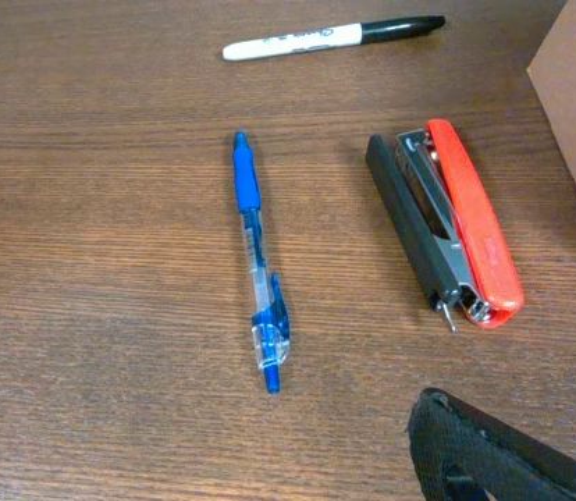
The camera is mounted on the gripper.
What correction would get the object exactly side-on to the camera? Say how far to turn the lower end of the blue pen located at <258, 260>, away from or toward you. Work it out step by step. Ends: lower <281, 392>; upper <236, 132>
Axis, upper to lower (right, down, forward): [0.18, 0.87, -0.46]
Result: turn it away from me by 29 degrees
